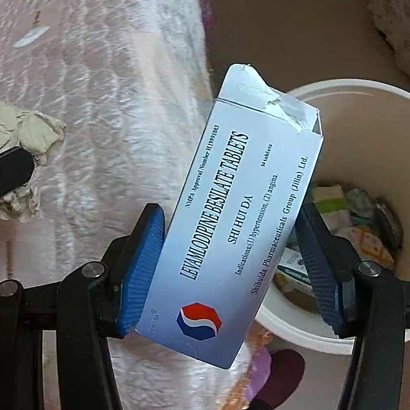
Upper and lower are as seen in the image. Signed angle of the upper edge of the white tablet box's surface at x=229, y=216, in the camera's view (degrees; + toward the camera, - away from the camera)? 6
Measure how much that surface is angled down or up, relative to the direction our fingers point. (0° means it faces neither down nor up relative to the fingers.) up by 24°
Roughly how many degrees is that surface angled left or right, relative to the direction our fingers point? left by 3°
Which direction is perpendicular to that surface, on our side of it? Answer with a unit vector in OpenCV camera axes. (-0.10, 0.06, -0.99)
